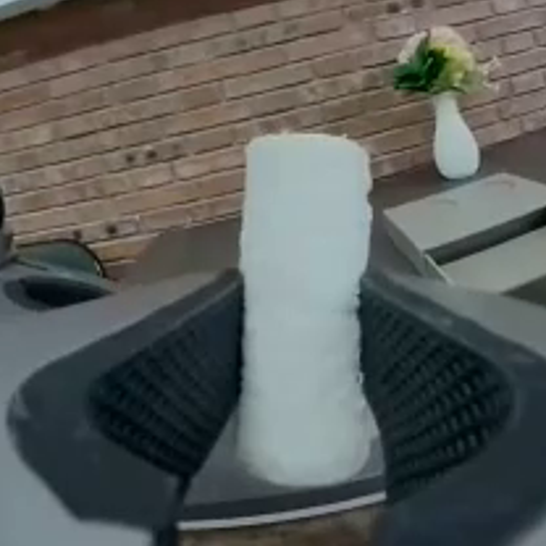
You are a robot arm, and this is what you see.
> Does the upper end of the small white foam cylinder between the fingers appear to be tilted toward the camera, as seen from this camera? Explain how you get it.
Ends: upper <299, 134>; lower <308, 484>
Axis, lower to upper (right, down, forward): [-0.02, -0.99, -0.13]
Result: Yes.
